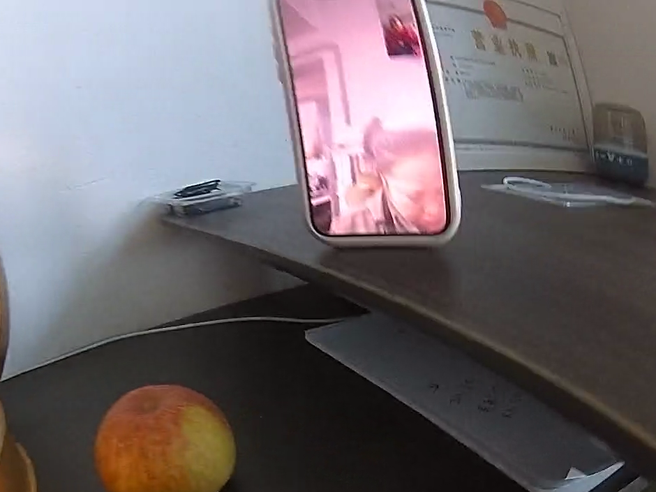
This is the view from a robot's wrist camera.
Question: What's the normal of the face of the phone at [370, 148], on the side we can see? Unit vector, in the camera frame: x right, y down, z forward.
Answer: x=-0.21, y=0.03, z=-0.98

